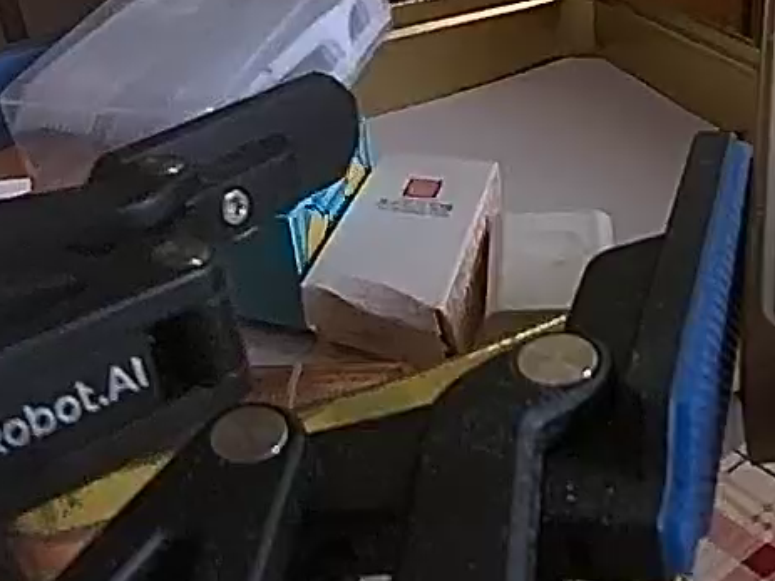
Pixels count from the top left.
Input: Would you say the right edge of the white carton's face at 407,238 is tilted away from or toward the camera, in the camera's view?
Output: toward
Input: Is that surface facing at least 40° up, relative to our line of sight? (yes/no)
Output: yes
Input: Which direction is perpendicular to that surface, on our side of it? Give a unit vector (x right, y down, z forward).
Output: [-0.11, -0.80, -0.59]
